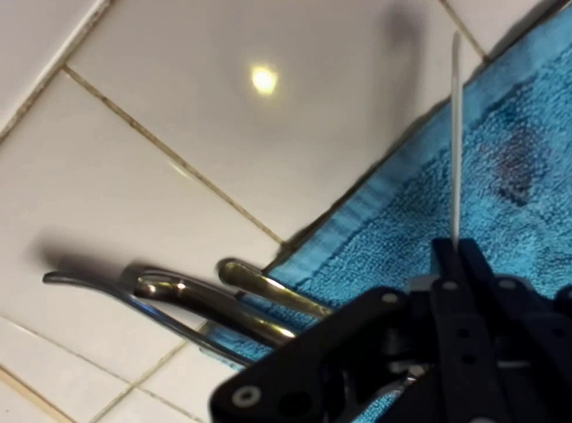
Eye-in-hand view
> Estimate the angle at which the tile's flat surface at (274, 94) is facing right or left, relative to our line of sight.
7° left
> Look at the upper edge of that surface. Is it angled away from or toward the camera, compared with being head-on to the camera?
toward
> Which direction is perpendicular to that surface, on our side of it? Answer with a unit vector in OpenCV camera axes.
(-0.10, 0.45, -0.89)
